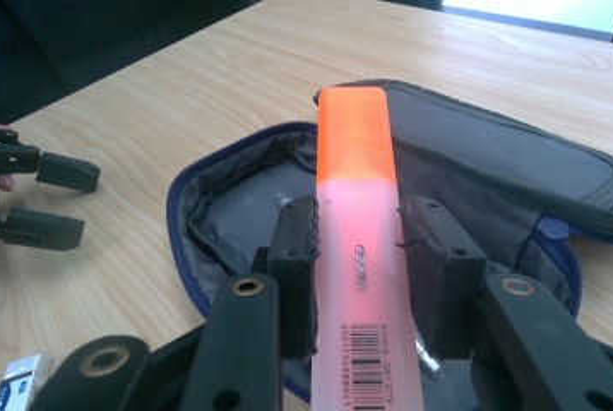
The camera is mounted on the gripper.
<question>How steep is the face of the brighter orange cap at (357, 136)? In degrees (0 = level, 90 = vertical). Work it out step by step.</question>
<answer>Normal (right, down, forward): (-0.05, -0.48, -0.88)
Up: (-0.18, -0.67, -0.72)
Result: 16°.</answer>
